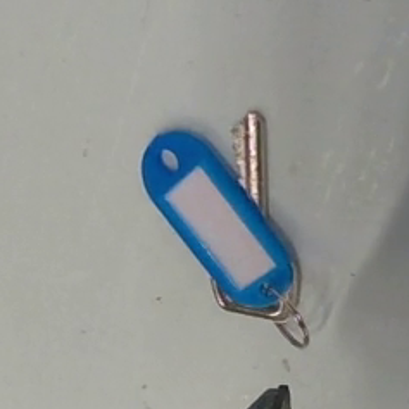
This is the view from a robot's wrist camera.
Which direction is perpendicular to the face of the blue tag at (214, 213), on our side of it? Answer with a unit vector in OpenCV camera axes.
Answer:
(-0.47, 0.30, -0.83)
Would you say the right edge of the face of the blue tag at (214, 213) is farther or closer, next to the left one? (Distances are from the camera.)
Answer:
closer
